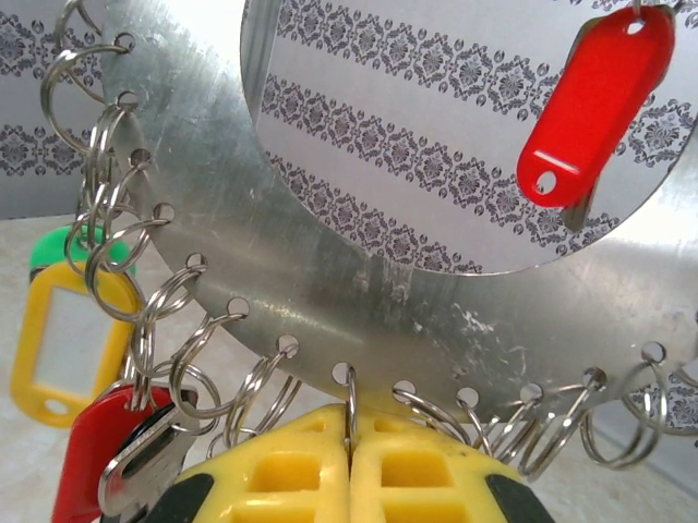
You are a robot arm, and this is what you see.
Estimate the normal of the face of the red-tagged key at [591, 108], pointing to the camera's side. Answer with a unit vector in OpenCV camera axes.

(-0.67, 0.29, -0.68)

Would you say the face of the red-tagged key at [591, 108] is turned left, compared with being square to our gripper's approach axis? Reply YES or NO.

YES

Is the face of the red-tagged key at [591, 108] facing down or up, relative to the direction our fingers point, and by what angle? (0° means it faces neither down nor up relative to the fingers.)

2° up

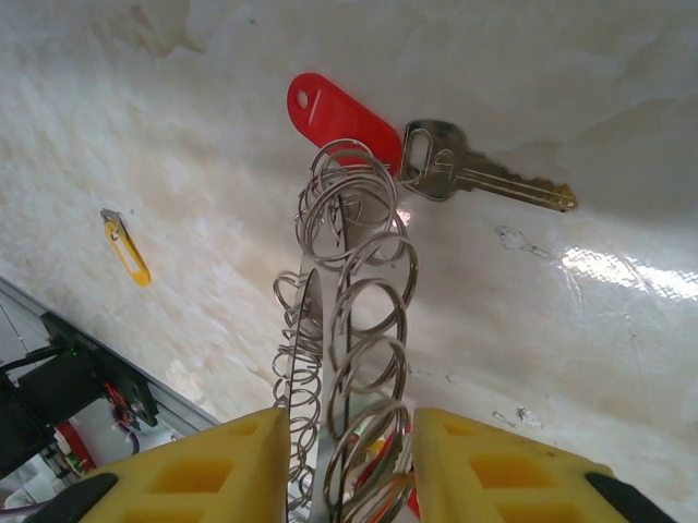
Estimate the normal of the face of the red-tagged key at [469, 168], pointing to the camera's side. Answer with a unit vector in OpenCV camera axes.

(-0.56, 0.45, -0.70)

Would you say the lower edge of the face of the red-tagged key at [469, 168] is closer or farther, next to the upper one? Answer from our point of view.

Farther

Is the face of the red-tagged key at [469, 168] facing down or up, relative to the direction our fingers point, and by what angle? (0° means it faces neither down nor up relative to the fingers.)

7° down

